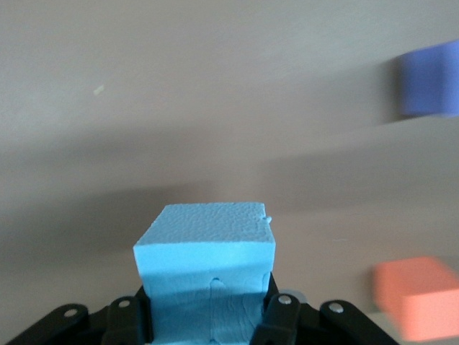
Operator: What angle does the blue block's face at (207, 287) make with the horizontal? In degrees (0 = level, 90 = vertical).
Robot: 3°
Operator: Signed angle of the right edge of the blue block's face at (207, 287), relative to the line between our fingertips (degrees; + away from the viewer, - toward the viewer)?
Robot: -1
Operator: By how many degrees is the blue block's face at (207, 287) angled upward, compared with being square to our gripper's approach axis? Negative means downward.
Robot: -8
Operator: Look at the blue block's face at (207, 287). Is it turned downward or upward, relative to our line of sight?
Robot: downward
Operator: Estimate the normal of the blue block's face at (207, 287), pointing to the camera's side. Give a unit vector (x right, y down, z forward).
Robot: x=-0.02, y=0.25, z=-0.97
